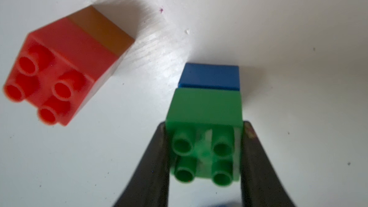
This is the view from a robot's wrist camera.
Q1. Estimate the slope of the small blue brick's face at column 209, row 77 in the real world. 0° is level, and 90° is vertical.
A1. 90°

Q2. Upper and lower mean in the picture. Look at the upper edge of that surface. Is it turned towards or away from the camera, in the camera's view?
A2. Away from the camera

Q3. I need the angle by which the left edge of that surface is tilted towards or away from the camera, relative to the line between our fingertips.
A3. 2° towards the camera

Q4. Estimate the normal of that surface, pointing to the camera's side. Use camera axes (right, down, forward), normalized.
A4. [-0.01, -0.76, -0.65]

